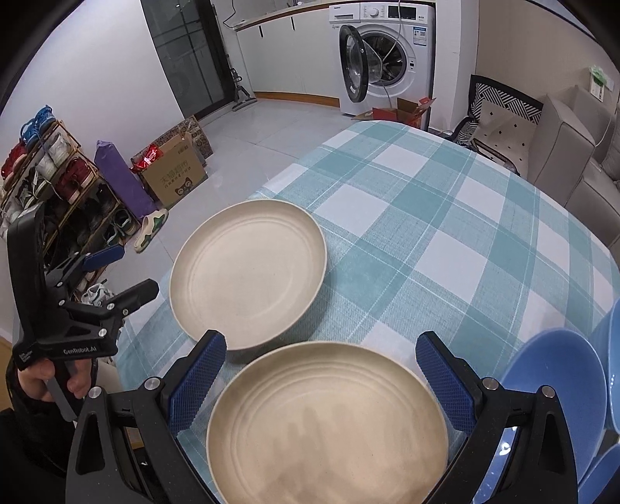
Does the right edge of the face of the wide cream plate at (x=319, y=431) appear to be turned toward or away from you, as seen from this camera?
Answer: Toward.
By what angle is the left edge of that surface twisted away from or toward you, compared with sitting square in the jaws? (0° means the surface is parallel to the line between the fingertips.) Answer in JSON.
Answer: {"direction": "away", "degrees": 8}
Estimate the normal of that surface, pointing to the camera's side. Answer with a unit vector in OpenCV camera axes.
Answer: [-0.18, -0.52, -0.84]
